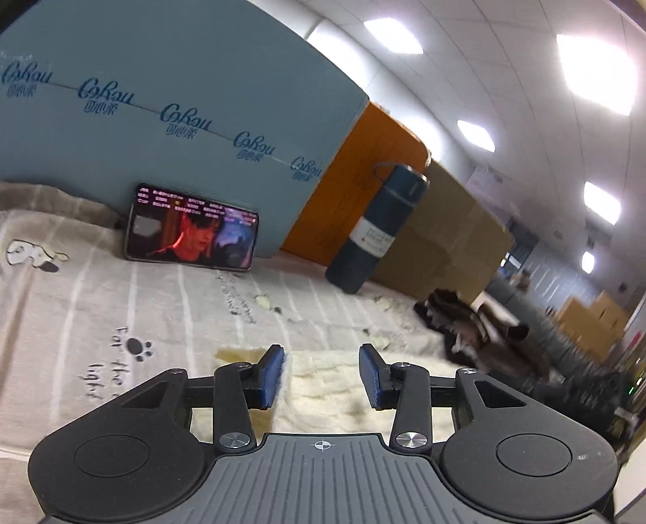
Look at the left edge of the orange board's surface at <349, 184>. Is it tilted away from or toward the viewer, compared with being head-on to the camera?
toward
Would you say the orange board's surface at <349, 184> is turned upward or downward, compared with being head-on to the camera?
down
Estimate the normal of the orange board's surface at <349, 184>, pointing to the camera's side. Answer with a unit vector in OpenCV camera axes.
x=0.27, y=0.51, z=-0.82
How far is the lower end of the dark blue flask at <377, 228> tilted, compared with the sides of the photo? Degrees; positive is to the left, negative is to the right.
34
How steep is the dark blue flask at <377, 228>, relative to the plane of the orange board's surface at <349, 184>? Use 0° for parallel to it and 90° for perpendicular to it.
2°
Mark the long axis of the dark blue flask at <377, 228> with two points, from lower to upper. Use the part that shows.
<337, 287> and <416, 170>
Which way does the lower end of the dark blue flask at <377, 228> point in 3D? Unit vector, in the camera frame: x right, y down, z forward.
x=-0.52, y=0.80, z=0.30
